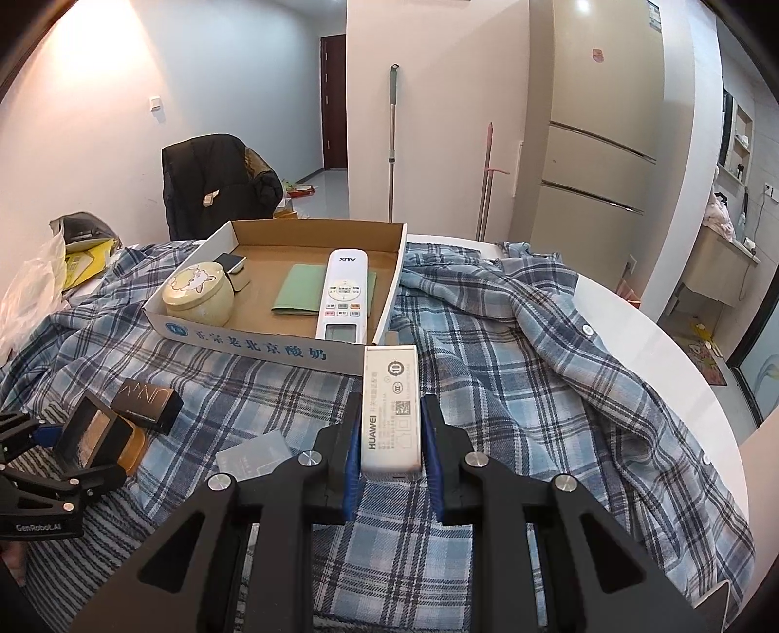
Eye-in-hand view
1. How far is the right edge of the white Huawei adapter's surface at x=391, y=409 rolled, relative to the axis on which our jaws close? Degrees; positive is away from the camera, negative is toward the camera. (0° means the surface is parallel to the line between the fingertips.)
-3
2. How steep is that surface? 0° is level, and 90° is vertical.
16 degrees
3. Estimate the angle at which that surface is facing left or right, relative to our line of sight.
2 degrees left
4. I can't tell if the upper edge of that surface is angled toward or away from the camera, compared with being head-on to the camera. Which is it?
away
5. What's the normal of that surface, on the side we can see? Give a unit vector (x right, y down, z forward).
x=-0.04, y=-0.58, z=-0.81
